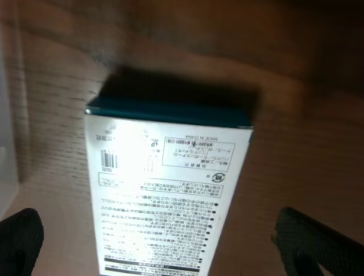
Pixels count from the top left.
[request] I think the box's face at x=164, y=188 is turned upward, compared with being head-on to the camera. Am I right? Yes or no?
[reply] no
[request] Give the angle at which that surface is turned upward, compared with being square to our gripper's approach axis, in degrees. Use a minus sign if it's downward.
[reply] -7
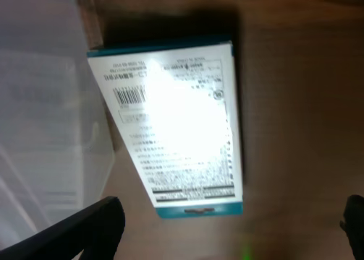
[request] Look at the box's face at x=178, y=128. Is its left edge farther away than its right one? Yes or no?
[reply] yes
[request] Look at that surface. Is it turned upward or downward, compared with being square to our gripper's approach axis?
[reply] down
